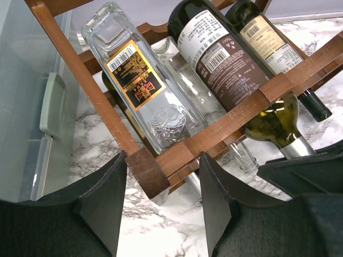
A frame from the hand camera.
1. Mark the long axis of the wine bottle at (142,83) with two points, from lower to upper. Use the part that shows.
(181,143) and (95,11)
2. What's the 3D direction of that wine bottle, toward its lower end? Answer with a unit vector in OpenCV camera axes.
[0.53, 0.82, -0.22]
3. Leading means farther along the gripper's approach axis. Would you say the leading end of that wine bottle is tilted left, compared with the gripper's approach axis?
Yes.
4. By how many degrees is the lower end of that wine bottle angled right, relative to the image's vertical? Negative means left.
33
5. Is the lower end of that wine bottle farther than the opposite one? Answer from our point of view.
No.
